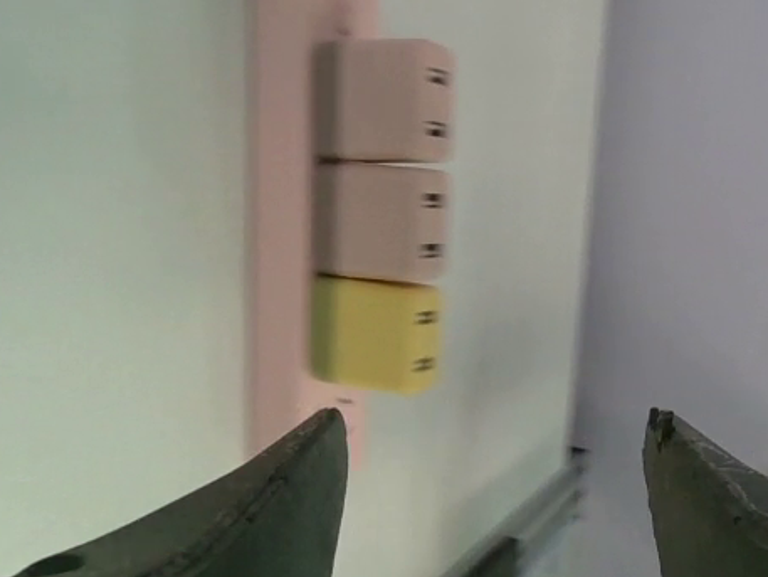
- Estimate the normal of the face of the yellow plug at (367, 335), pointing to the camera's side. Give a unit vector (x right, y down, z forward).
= x=-0.48, y=0.09, z=-0.87
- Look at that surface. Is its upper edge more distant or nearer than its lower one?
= nearer
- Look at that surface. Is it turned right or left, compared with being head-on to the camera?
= left
